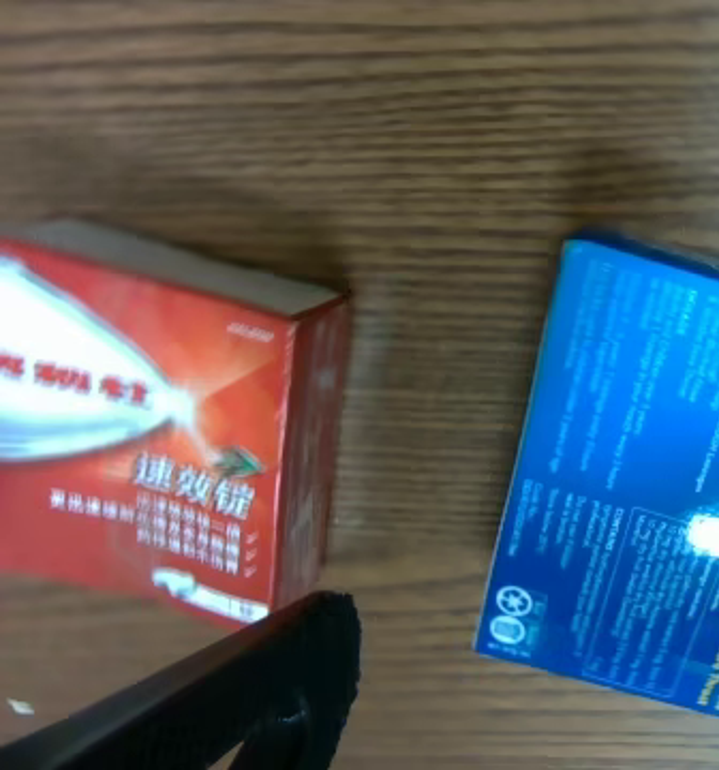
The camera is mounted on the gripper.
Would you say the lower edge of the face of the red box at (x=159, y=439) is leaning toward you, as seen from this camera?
no

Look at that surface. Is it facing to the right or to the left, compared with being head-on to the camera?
left

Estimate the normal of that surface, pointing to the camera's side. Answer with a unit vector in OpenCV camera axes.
(-0.44, 0.34, -0.83)

